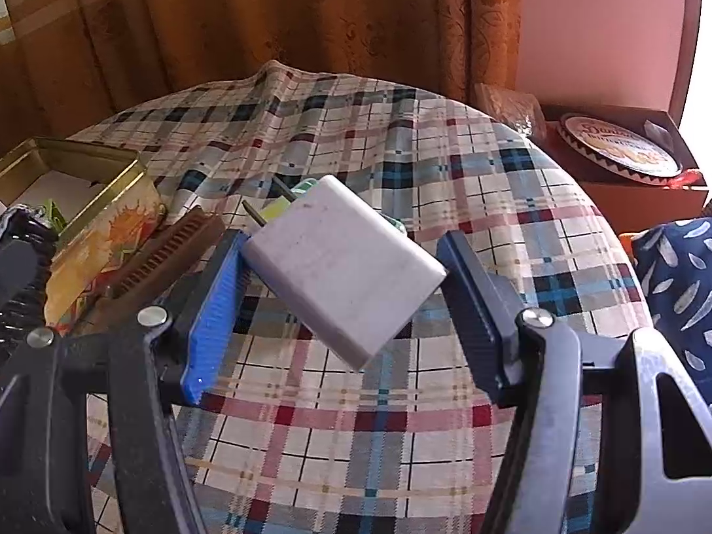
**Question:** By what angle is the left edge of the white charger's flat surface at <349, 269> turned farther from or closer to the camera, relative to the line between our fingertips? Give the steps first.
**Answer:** Normal (right, down, forward): x=0.00, y=-0.31, z=-0.95
Line between the fingertips: x=1.00, y=0.00, z=0.04
Result: farther from the camera by 2 degrees

